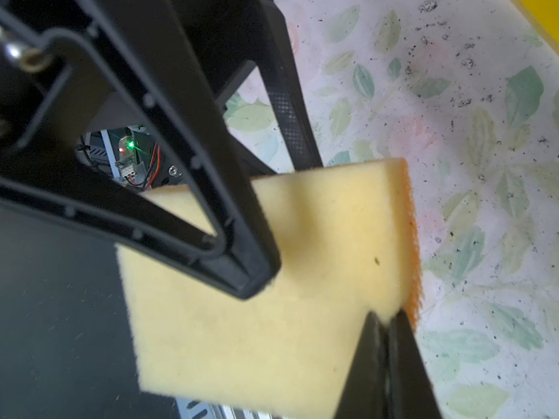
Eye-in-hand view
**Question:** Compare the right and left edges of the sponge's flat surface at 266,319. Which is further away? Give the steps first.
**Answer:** Normal (right, down, forward): (-0.56, 0.20, -0.80)
Result: Left

